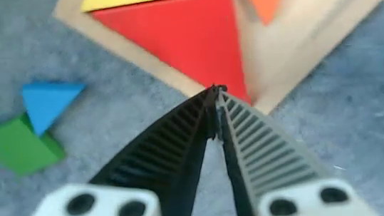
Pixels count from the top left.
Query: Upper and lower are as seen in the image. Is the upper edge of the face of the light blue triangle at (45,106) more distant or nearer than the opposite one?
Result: Nearer
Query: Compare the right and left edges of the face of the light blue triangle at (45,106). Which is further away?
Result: Left
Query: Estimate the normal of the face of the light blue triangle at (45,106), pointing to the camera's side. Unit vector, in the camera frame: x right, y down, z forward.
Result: (-0.15, 0.57, -0.81)
